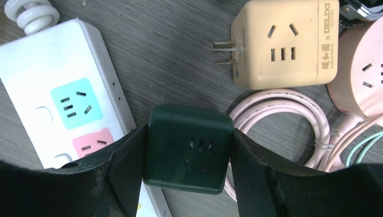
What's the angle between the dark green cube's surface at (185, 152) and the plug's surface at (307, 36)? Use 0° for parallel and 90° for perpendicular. 7°
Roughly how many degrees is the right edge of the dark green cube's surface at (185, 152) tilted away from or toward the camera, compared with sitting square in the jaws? Away by 1°
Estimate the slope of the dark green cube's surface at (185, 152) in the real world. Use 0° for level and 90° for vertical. 7°
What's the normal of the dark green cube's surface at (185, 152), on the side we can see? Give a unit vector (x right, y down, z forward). [0.01, 0.03, -1.00]
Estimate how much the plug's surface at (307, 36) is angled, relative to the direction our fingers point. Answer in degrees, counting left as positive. 2
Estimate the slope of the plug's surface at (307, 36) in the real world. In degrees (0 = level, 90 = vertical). 1°
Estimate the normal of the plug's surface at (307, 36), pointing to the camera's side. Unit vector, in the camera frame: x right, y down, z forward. [-0.03, 0.14, -0.99]
